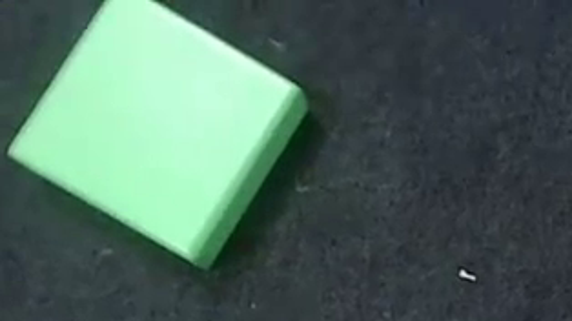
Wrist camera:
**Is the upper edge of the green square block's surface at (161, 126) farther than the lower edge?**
Yes

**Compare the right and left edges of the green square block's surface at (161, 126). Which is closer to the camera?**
Right

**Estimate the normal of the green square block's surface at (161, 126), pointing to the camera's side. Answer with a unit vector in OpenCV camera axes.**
[-0.22, -0.33, -0.92]

